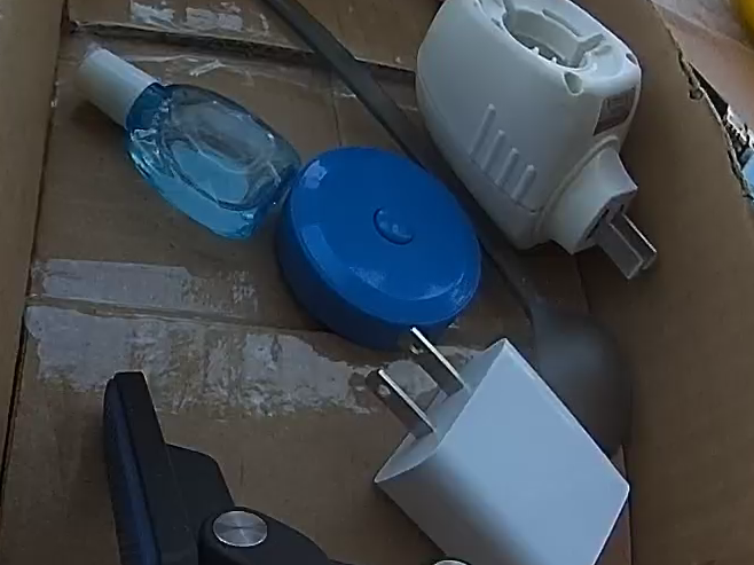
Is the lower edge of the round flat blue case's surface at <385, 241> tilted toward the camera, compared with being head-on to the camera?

Yes

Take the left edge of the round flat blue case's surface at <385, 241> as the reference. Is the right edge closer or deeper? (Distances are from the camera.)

Deeper

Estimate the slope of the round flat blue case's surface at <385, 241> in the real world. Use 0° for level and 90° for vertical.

2°

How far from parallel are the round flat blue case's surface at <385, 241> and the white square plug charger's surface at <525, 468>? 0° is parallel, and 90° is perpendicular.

2°

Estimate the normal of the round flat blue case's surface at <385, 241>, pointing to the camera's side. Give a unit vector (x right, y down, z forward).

x=0.42, y=-0.45, z=-0.79

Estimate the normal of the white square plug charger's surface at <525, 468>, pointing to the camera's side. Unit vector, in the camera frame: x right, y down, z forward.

x=0.45, y=-0.45, z=-0.77

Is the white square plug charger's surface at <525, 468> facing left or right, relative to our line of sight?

Right

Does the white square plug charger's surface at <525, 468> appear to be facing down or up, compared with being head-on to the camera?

Up

